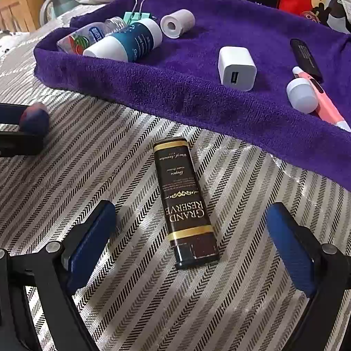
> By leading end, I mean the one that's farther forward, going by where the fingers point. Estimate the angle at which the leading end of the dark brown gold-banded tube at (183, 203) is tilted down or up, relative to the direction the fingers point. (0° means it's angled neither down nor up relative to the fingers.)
Up by 40°
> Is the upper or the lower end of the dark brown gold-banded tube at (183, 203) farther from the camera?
The upper end
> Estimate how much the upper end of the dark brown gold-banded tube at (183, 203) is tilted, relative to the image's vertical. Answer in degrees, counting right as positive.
-13
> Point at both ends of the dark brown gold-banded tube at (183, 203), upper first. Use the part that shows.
(169, 138) and (198, 267)
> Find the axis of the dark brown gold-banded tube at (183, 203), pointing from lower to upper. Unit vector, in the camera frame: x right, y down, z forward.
x=-0.18, y=-0.86, z=0.47
